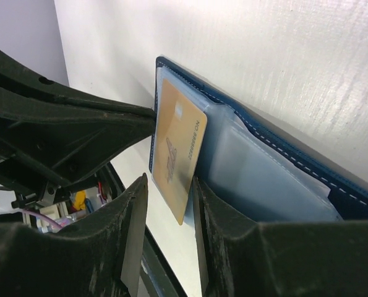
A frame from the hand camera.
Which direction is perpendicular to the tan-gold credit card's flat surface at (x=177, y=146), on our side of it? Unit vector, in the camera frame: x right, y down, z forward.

[-0.84, 0.19, -0.50]

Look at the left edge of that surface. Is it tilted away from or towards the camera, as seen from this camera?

away from the camera

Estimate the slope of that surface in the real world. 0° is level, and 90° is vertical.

3 deg

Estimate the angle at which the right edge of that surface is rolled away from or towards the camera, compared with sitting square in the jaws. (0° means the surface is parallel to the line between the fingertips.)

towards the camera by 59 deg

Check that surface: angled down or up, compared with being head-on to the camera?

down

